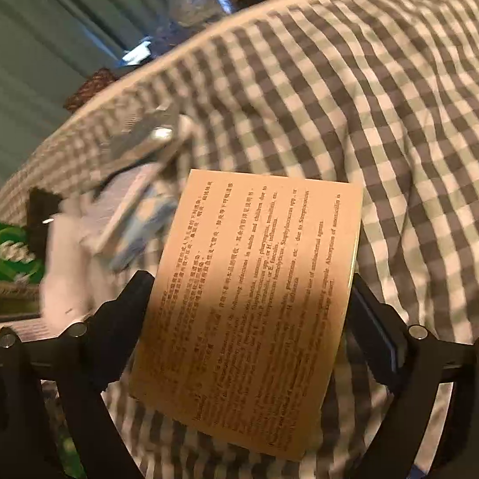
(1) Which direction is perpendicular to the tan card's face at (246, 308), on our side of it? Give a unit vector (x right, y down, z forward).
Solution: (-0.21, -0.19, -0.96)
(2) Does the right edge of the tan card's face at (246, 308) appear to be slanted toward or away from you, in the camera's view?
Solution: Toward me.
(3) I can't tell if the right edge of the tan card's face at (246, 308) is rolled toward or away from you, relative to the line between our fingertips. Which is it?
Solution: Toward me.
